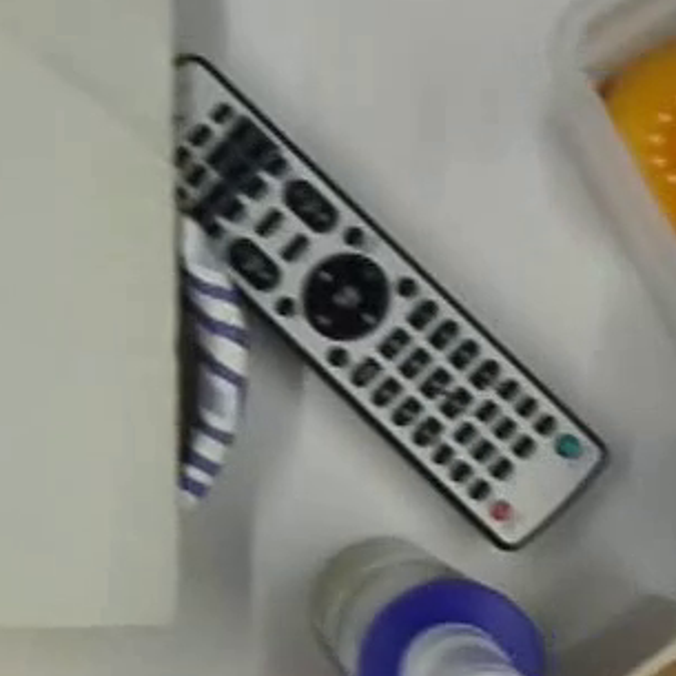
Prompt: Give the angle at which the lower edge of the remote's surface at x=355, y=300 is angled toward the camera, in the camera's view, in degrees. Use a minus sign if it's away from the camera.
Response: 6

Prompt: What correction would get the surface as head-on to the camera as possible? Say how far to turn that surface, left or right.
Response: turn it 5° left

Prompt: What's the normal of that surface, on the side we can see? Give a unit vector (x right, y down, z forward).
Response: [0.07, -0.08, -0.99]

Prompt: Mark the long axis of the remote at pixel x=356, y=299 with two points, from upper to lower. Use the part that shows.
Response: x=154, y=86 and x=560, y=515

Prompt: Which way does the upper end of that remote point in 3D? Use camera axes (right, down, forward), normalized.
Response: [-0.68, -0.73, 0.01]

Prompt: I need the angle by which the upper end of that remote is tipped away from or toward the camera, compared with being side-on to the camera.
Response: 1° away

